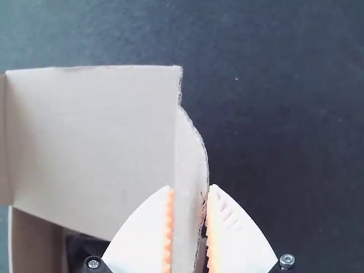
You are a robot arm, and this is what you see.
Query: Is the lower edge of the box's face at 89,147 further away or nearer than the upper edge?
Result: further away
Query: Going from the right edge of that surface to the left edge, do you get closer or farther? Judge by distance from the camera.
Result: farther
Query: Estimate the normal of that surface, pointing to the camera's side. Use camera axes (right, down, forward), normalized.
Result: x=-0.31, y=0.16, z=-0.94
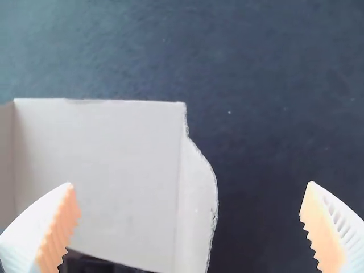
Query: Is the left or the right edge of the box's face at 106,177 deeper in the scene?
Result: left
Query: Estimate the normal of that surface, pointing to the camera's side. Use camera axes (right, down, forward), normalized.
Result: x=-0.27, y=0.06, z=-0.96
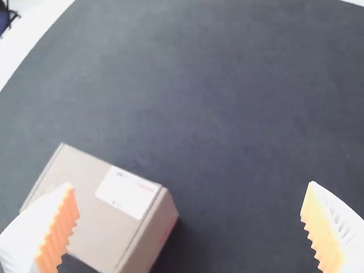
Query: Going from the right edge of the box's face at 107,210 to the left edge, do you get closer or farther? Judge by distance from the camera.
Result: farther
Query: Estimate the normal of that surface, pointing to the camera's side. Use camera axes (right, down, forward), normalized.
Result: x=-0.15, y=-0.57, z=-0.81
